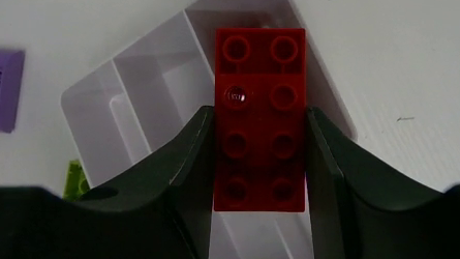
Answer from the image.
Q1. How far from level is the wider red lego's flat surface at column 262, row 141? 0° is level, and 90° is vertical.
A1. 5 degrees.

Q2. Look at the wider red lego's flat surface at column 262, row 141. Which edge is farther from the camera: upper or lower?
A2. Lower.

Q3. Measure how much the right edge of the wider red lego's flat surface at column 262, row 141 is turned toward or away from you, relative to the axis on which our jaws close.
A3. Away by 1 degree.

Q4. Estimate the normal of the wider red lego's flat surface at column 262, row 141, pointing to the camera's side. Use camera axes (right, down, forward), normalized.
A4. [-0.06, 0.14, -0.99]

